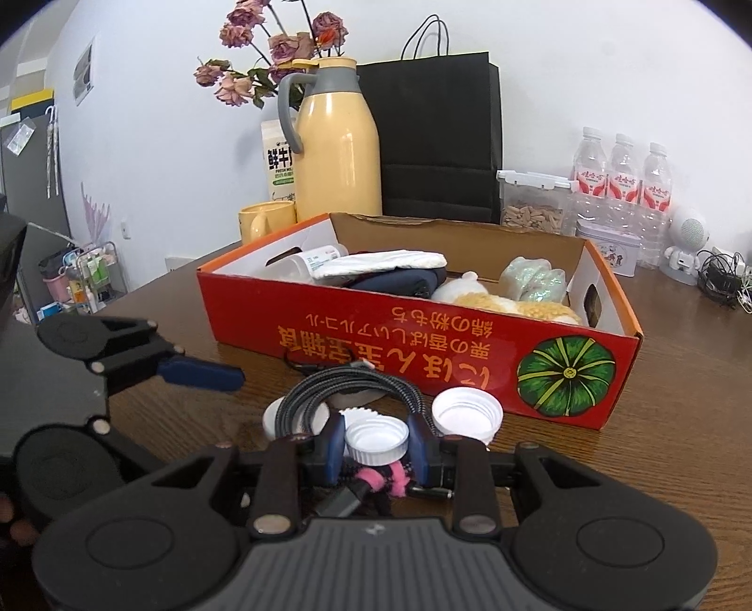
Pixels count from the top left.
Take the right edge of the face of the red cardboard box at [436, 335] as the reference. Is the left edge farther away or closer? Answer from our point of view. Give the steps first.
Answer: Normal (right, down, forward): (-0.40, 0.44, -0.80)
Result: farther away
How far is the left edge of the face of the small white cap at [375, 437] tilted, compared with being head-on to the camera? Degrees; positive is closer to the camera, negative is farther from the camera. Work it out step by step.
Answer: Normal (right, down, forward): (-0.01, -0.91, -0.42)
Result: -1
